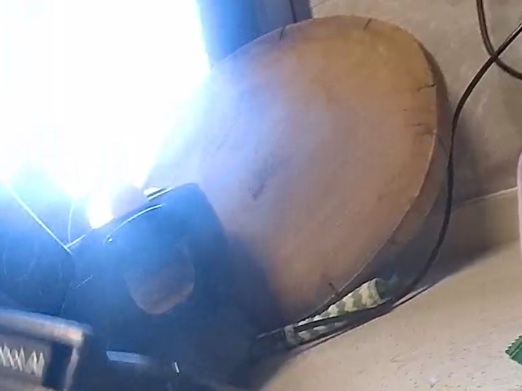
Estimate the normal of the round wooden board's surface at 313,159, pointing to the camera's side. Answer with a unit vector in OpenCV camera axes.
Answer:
[-0.58, -0.16, -0.80]
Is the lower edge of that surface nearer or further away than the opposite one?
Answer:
nearer
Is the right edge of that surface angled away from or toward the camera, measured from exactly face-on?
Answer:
toward the camera
